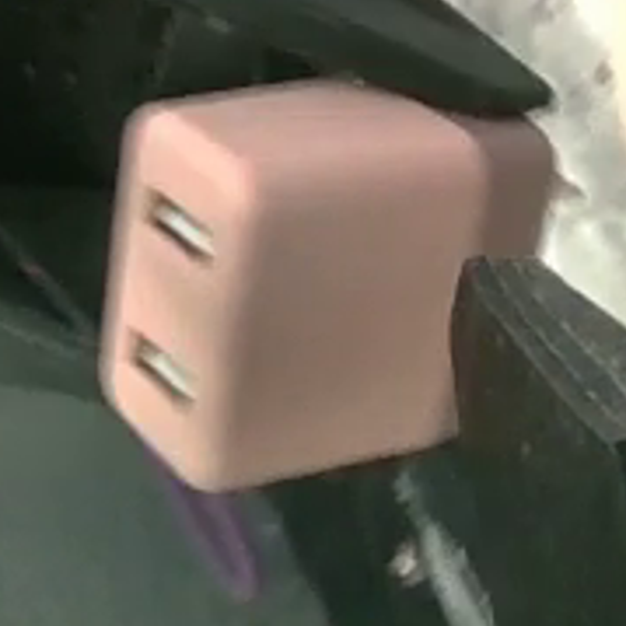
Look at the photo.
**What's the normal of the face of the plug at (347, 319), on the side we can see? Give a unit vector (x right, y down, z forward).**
[0.49, 0.44, -0.75]

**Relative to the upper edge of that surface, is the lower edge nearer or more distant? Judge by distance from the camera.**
More distant.

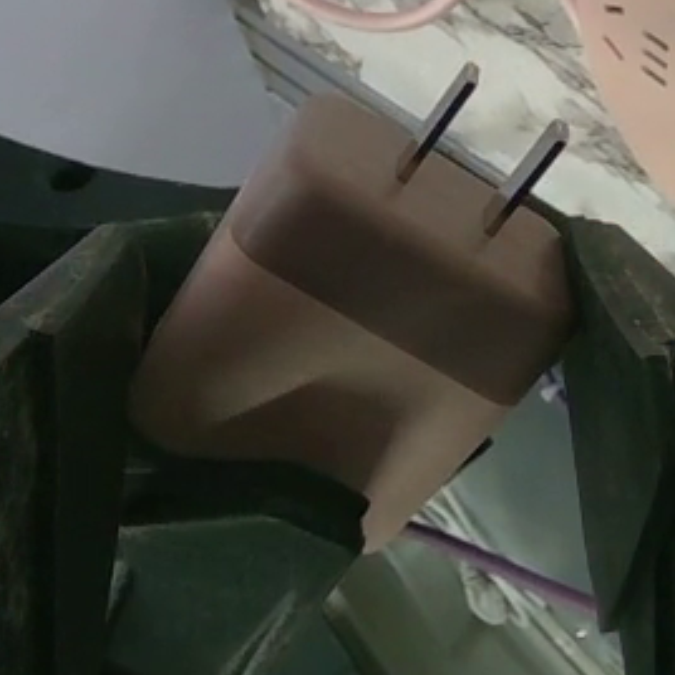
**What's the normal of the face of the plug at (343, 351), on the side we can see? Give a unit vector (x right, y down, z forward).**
[-0.14, 0.57, -0.81]

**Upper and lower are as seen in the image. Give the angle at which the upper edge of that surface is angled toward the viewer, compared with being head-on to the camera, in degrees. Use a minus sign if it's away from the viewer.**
36

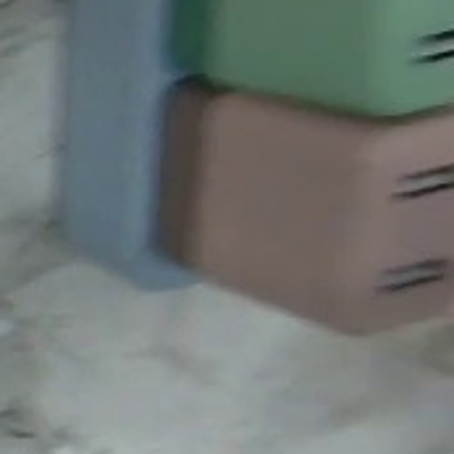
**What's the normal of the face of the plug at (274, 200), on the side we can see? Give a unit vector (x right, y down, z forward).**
[-0.70, 0.21, -0.68]

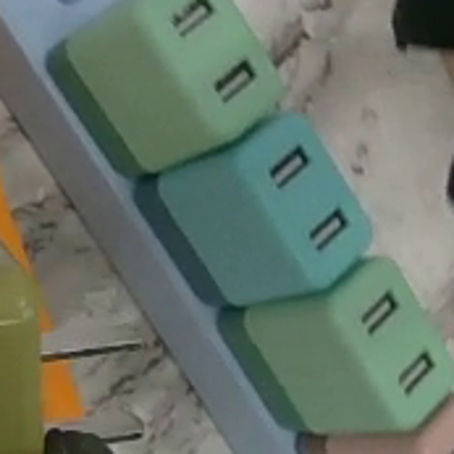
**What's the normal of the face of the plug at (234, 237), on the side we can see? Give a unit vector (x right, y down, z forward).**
[-0.59, 0.54, -0.60]

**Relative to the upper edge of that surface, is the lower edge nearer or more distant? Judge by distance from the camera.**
More distant.

